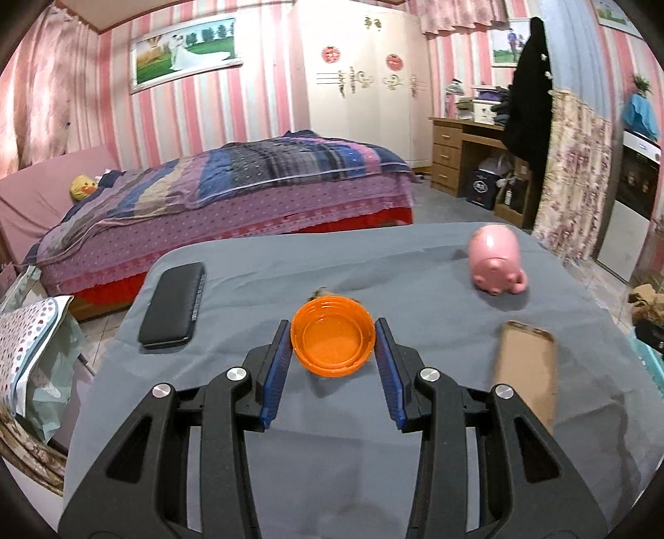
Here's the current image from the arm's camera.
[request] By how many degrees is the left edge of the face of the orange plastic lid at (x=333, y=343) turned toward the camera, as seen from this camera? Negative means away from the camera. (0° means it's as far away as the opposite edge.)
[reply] -1
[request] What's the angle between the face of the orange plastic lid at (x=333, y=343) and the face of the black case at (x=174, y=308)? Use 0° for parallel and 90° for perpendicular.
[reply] 21 degrees.
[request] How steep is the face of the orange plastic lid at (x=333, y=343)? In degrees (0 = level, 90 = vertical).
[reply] 23 degrees.
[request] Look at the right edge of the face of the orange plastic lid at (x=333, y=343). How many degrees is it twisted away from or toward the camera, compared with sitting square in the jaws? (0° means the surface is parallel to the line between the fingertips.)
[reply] Toward the camera by 2 degrees.
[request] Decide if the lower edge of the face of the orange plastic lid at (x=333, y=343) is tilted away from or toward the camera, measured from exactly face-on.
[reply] Toward the camera.
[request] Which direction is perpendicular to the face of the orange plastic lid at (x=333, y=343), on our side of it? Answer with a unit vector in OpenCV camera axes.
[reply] [-0.02, -0.53, -0.85]
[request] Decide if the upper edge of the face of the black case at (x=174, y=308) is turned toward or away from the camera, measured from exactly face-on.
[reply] Away from the camera.
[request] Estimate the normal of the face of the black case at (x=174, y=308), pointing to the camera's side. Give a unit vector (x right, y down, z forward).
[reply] [-0.05, -0.79, -0.61]
